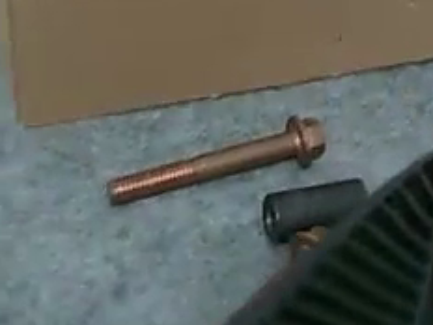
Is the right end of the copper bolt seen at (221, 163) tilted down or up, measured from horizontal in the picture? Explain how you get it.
Ends: right (324, 135); left (107, 193)
Result: up
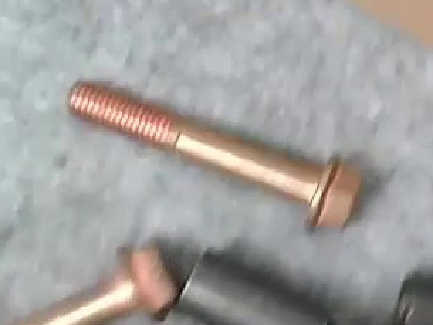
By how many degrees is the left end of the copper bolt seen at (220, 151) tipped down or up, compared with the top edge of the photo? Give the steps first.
Ends: left (69, 93); right (354, 202)
Result: 21° up
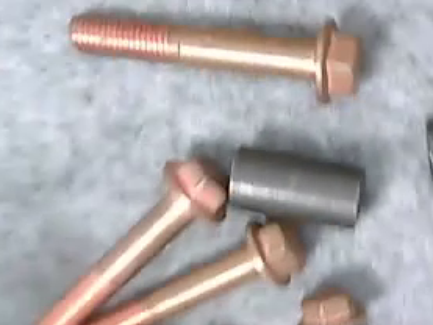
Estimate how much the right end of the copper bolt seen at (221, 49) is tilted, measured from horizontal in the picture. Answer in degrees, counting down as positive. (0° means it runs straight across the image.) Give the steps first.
Ends: right (359, 65); left (69, 32)
Result: 7
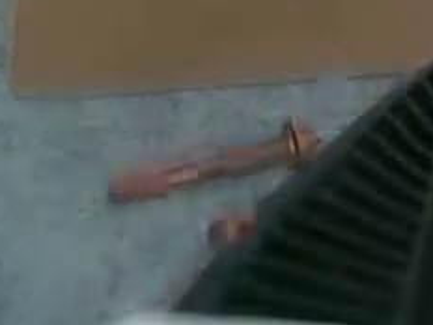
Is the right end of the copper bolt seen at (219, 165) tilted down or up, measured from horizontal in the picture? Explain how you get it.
Ends: right (320, 140); left (108, 192)
Result: up
